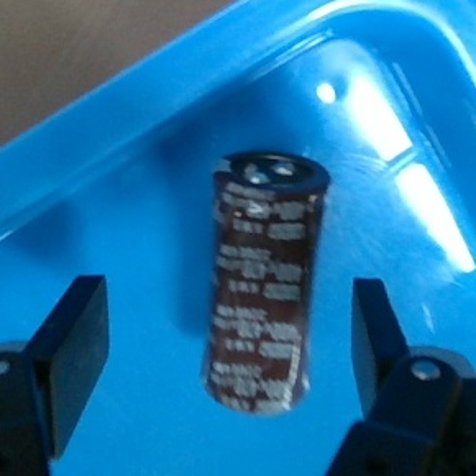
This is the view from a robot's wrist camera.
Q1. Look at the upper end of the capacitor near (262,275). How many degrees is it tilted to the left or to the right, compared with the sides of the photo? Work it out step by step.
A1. Ends: upper (269,151); lower (253,412)
Result: to the right by 4°

